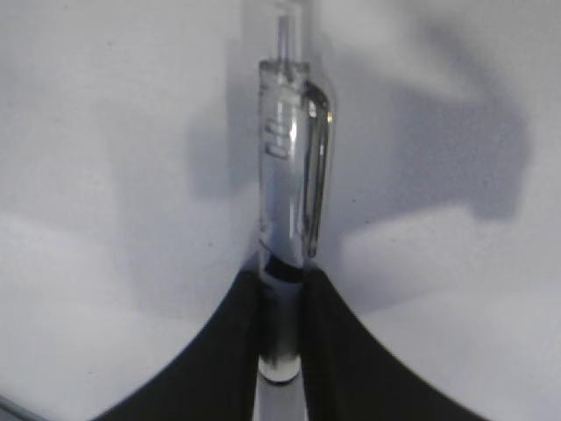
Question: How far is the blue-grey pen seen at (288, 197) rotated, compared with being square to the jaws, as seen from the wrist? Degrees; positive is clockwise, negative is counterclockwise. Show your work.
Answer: Ends: upper (296, 12); lower (280, 383)
Axis, lower to upper (right, down, forward): (0.03, -0.93, -0.36)
Fingers: (-0.02, -0.45, 0.89)
Result: 2

